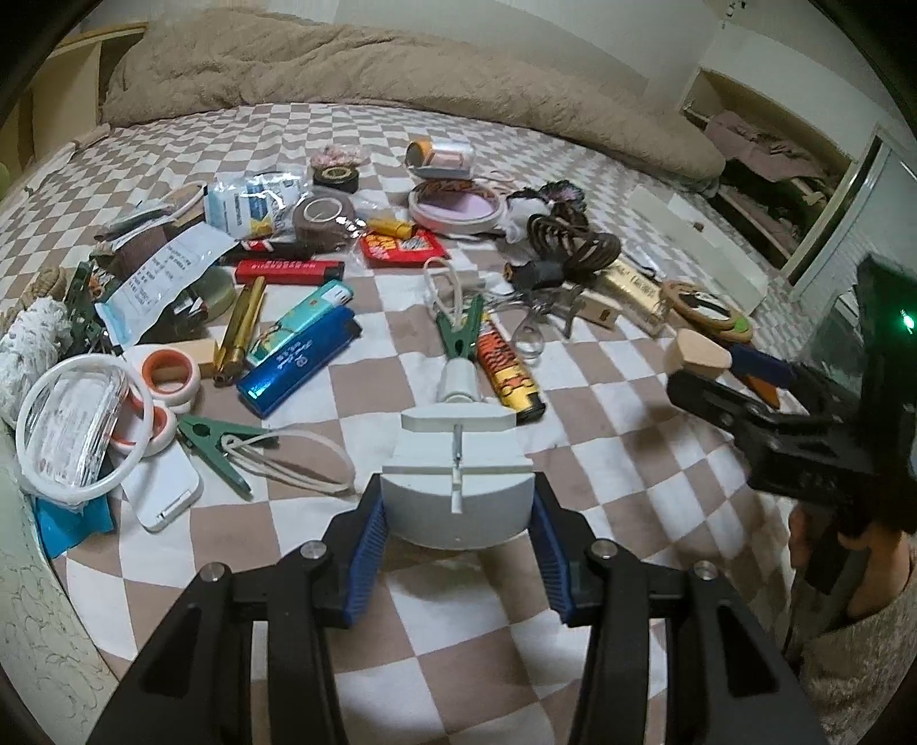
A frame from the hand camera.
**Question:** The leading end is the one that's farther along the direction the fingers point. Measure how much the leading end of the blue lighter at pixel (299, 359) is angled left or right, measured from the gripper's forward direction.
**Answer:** 32° right

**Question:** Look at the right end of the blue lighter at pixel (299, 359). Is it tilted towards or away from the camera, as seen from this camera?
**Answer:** Away

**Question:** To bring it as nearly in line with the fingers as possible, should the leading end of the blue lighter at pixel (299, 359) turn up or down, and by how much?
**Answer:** Turn it 30° down

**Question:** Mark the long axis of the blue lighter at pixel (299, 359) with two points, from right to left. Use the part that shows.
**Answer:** (354, 314) and (246, 405)

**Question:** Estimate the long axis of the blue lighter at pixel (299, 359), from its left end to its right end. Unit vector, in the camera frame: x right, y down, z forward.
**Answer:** x=0.46, y=-0.58, z=0.67

